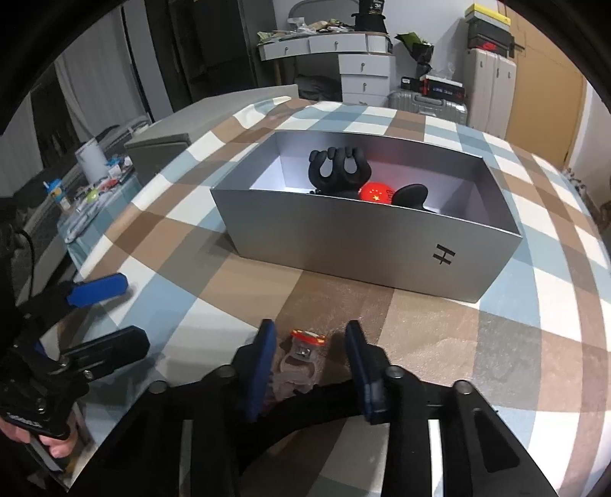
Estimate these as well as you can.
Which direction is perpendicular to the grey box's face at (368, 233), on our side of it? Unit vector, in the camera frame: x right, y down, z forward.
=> x=-0.33, y=0.71, z=-0.62
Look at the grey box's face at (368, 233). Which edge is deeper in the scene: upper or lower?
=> The lower edge.
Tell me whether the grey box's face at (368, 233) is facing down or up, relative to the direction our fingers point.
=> Down.
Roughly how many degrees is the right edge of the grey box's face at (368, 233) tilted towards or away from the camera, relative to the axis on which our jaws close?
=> Towards the camera by 18 deg.
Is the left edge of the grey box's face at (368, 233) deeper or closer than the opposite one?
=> Deeper.
